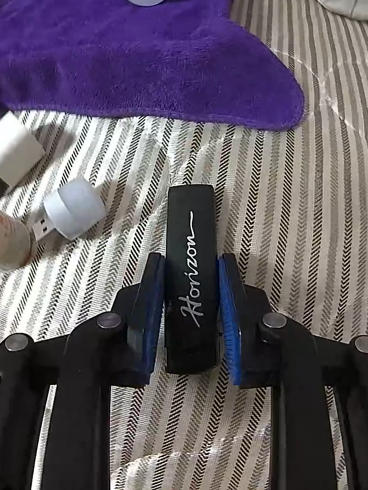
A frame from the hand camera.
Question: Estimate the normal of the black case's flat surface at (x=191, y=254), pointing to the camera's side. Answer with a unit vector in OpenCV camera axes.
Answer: (-0.06, -0.29, -0.96)

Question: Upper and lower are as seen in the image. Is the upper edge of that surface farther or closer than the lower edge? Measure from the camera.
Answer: farther

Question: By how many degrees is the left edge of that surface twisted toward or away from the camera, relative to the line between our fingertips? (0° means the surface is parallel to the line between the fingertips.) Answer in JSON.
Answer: {"direction": "away", "degrees": 2}

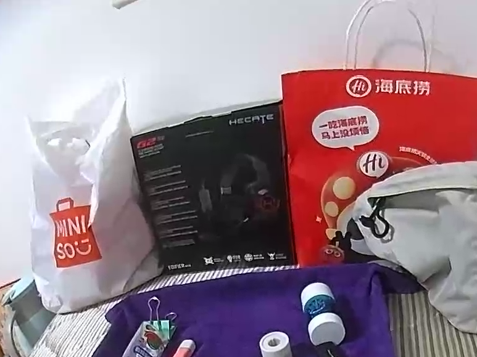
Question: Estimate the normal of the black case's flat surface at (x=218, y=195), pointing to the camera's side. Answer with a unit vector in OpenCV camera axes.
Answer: (-0.29, 0.29, -0.91)

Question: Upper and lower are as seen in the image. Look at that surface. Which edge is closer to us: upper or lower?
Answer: upper

